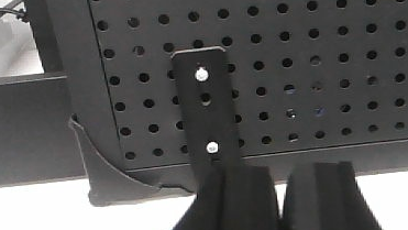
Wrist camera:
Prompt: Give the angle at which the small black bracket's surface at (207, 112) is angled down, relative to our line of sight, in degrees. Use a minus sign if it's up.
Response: 25

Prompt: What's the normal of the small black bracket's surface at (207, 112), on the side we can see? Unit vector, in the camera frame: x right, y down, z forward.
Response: [0.00, 0.43, -0.90]

